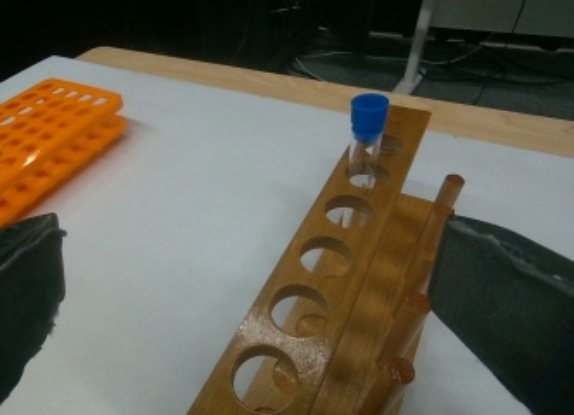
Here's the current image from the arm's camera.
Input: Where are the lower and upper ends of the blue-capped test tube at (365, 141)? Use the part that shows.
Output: (359, 187) and (371, 94)
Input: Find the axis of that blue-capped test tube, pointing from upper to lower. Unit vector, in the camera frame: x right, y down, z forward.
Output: (0.04, 0.68, 0.73)
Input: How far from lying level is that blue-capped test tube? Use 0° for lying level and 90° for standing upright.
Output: 86 degrees.
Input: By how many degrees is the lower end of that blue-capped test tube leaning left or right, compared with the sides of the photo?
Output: Left by 8 degrees.
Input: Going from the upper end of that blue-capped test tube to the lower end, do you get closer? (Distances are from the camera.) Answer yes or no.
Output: No.
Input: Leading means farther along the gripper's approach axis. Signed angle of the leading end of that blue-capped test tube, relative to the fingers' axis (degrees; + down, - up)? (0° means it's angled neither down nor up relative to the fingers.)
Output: 61
